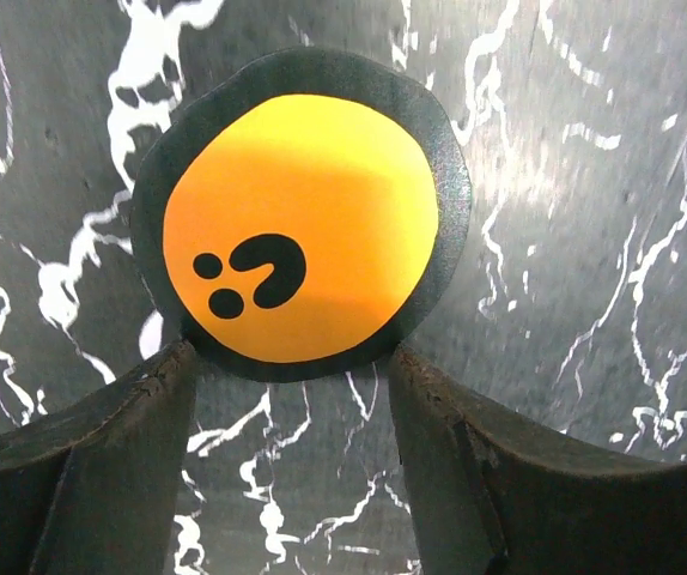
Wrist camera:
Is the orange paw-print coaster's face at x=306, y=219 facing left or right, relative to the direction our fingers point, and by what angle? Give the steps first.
Normal (right, down, forward): (0.04, 0.50, -0.86)
Fingers: (-0.06, -0.76, 0.64)
Result: 2 deg left
